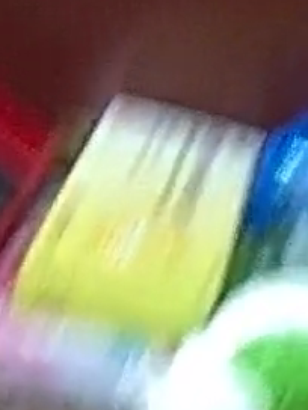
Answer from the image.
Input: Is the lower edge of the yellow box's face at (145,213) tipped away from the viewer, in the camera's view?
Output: No
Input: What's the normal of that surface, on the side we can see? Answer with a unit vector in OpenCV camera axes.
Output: (0.17, -0.84, -0.51)
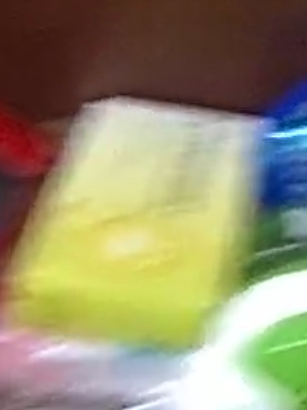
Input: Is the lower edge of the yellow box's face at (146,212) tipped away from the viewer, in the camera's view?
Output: No
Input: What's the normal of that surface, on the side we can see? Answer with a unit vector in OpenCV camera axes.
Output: (0.05, -0.84, -0.54)
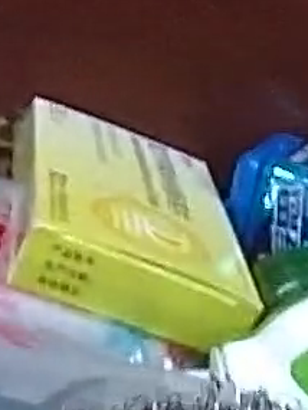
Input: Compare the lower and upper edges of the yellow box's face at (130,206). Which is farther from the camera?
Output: The upper edge
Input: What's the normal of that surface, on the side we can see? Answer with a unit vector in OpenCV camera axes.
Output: (0.41, -0.86, -0.31)
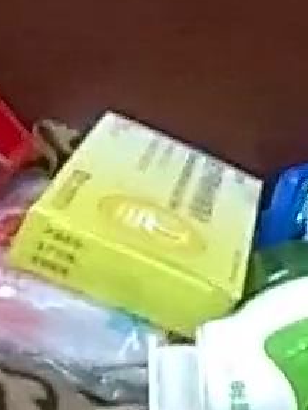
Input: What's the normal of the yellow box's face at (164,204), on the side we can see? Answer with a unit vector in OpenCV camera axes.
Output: (0.42, -0.84, -0.35)
